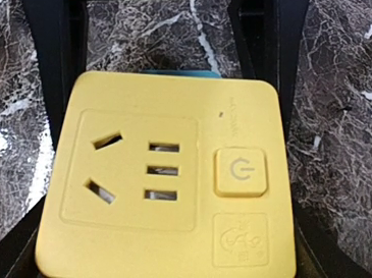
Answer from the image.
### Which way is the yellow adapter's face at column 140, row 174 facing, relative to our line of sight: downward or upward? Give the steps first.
Normal (right, down, forward): [0.07, -0.47, -0.88]
Result: upward

